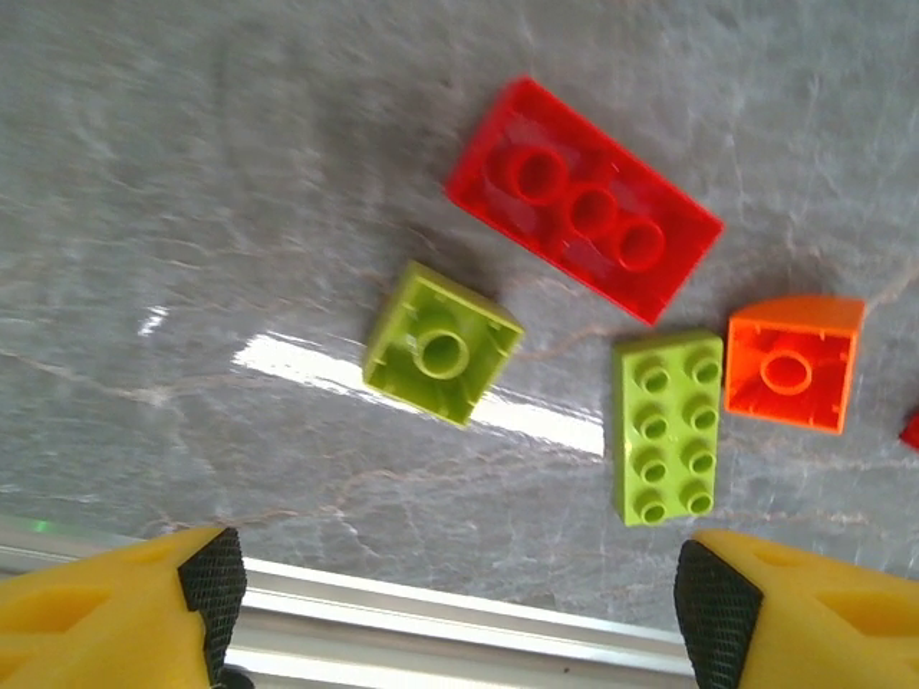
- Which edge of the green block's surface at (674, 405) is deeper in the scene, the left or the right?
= right
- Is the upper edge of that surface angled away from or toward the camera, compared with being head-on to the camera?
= toward
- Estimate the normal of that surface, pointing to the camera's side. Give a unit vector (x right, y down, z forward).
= [0.13, 0.34, -0.93]
